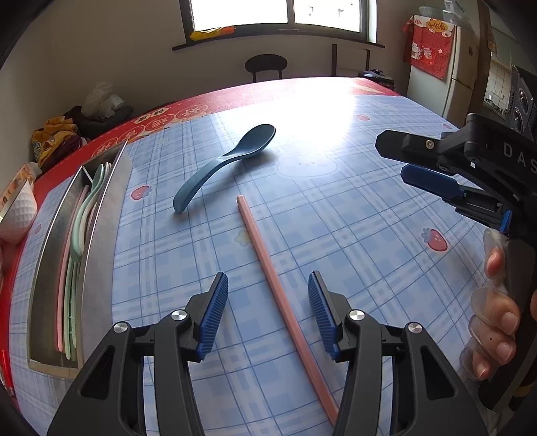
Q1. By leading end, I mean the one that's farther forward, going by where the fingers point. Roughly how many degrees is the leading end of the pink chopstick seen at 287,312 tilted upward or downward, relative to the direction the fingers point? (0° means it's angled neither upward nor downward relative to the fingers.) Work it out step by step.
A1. Ends: upper 239,195; lower 337,423
Axis, lower to upper (right, down, forward): [-0.35, -0.71, 0.61]
Fingers: [-0.02, -0.24, 0.97]
Result: Upward by 35°.

